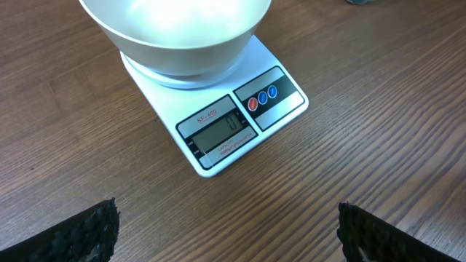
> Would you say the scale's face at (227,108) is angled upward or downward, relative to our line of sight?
upward
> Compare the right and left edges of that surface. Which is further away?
the right edge
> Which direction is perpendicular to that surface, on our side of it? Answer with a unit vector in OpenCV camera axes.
x=0.18, y=-0.29, z=-0.94
